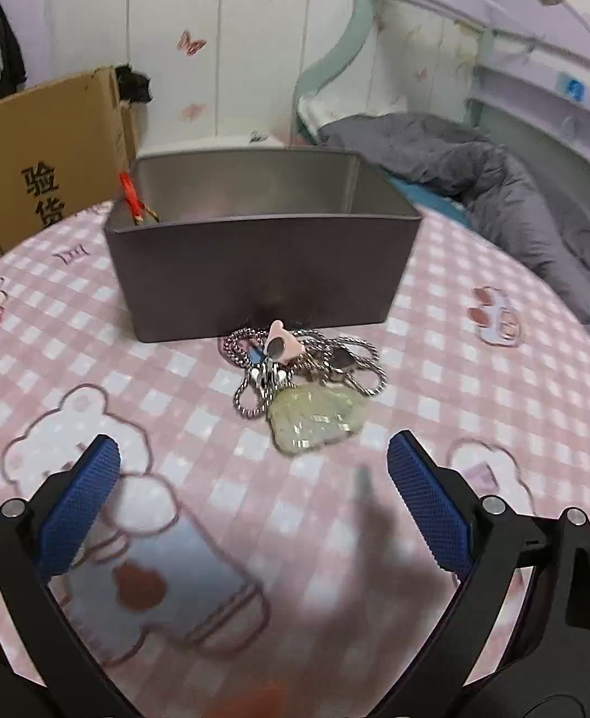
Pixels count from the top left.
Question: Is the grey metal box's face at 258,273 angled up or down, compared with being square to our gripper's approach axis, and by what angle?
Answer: 34° down

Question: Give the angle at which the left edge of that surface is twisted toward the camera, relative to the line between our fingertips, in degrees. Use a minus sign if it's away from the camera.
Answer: 7

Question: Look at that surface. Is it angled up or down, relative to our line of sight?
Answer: down

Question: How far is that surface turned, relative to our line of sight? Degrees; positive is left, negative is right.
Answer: -10

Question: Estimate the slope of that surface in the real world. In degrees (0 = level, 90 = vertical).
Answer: 90°

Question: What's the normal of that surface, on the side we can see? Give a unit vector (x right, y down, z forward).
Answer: (0.20, 0.79, -0.58)

